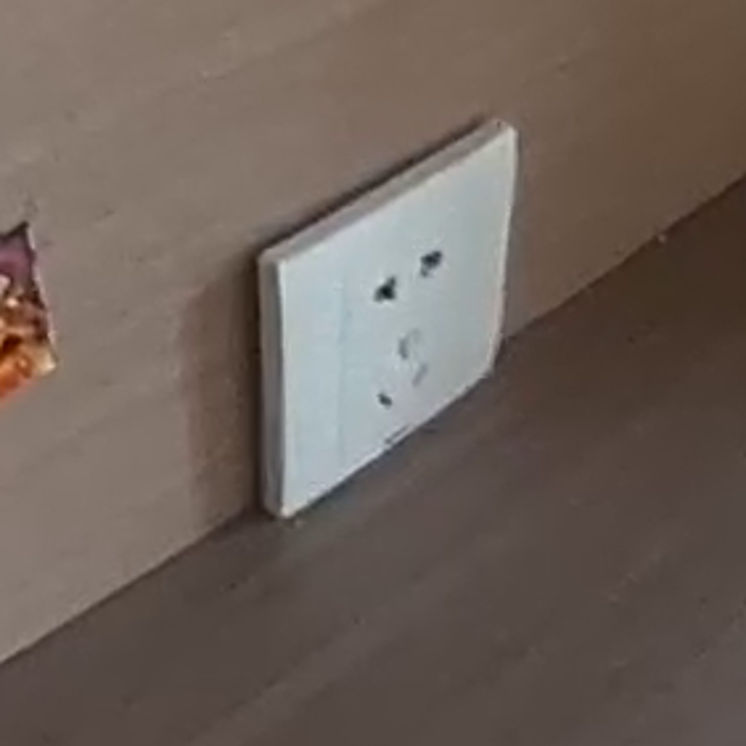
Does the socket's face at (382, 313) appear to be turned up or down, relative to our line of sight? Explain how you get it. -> Normal (right, down, forward): (0.71, 0.46, -0.53)
Result: down
